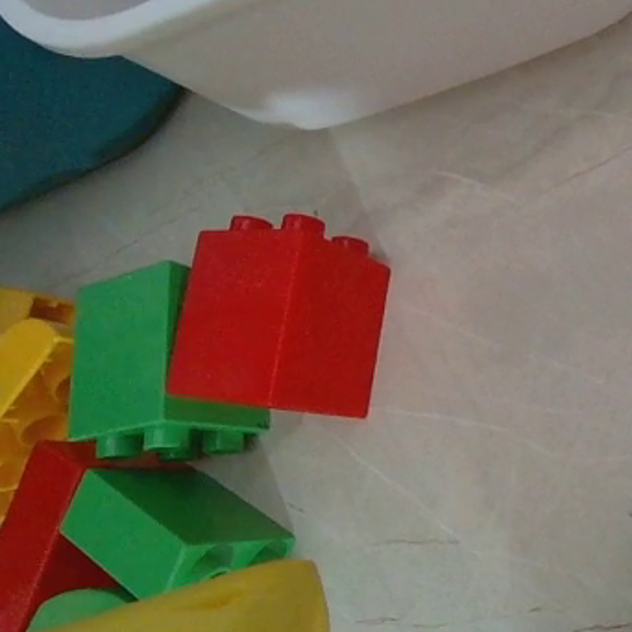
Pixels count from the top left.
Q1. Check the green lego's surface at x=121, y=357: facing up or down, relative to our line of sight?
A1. Up.

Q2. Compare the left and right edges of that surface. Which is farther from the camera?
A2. Left.

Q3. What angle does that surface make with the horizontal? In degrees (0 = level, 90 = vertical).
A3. 1 degree.

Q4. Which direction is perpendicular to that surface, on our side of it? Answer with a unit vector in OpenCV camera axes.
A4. (-0.65, -0.21, -0.73)

